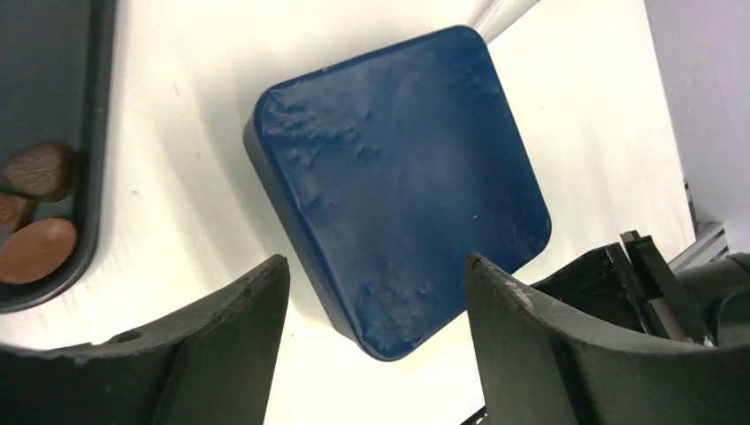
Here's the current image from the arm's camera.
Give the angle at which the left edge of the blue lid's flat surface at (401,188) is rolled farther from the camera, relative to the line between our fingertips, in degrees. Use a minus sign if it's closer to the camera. -27
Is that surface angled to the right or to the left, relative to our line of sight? right
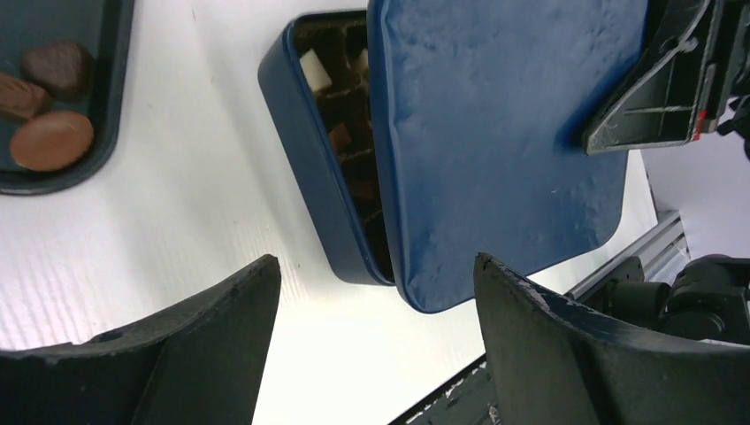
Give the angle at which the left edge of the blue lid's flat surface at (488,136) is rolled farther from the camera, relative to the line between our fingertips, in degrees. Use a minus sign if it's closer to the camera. -25
